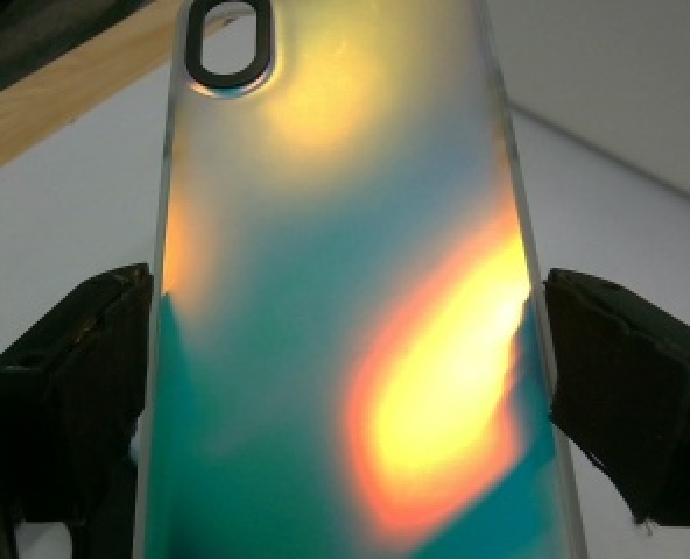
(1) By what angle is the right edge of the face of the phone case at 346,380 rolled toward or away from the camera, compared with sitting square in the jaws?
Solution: Toward the camera by 5 degrees
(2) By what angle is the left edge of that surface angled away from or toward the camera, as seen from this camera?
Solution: 0 degrees
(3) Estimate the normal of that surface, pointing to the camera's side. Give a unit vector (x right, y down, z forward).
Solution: x=-0.01, y=-0.18, z=-0.98
